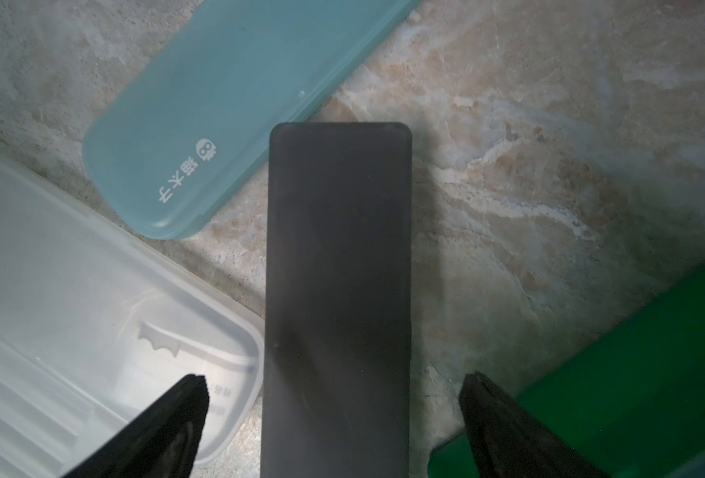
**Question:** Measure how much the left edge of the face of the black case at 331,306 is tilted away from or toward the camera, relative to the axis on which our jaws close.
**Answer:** away by 4°

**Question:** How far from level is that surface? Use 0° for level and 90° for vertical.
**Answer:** 2°

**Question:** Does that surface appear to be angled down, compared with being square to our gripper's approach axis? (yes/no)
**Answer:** no

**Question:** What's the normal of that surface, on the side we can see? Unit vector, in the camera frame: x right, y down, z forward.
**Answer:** (0.02, 0.02, -1.00)

